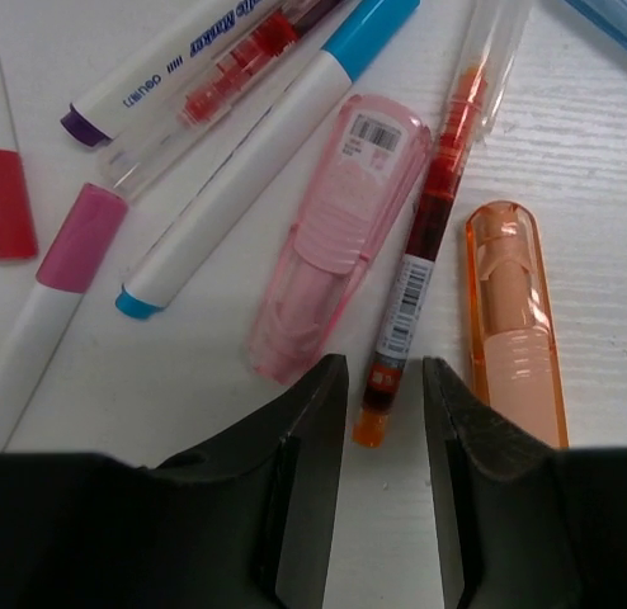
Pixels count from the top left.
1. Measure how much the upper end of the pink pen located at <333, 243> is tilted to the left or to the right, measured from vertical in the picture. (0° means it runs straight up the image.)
to the right by 25 degrees
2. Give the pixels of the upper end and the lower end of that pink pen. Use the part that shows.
<398, 103> and <271, 378>
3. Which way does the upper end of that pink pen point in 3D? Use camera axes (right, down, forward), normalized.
[0.41, -0.90, -0.11]
